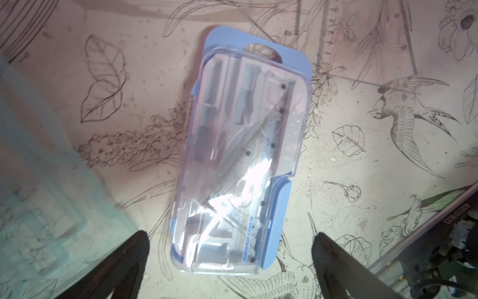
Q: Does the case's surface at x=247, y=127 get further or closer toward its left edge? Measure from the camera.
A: closer
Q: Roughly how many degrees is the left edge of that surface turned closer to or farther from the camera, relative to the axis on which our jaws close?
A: closer by 6 degrees
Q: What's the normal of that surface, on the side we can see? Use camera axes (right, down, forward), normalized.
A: x=0.15, y=0.16, z=-0.97
